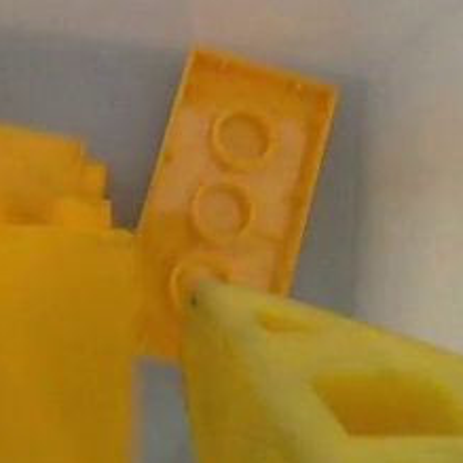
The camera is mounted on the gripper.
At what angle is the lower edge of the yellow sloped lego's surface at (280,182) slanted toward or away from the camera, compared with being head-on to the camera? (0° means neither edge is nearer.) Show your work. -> Normal (right, down, forward): x=0.12, y=-0.04, z=-0.99
Result: 6° toward.
